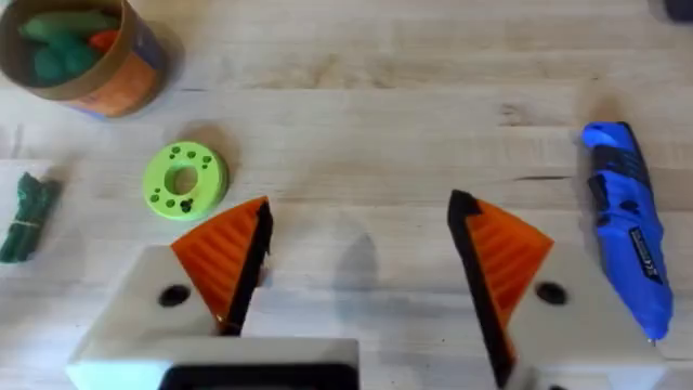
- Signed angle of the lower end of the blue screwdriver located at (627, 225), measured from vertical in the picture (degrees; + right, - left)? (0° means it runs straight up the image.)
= 13
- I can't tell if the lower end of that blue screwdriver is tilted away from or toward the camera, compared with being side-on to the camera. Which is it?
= toward
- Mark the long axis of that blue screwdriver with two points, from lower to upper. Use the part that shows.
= (653, 341) and (604, 119)
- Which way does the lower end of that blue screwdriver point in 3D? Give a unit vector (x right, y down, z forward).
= (0.01, 0.96, -0.27)
